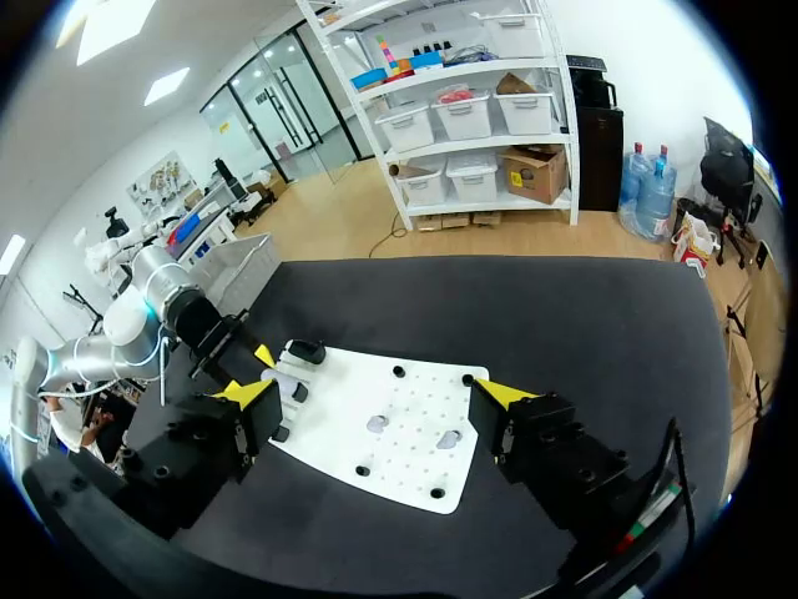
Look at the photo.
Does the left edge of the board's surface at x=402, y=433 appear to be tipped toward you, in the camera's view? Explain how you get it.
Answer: Normal (right, down, forward): (-0.31, -0.63, -0.71)
Result: No.
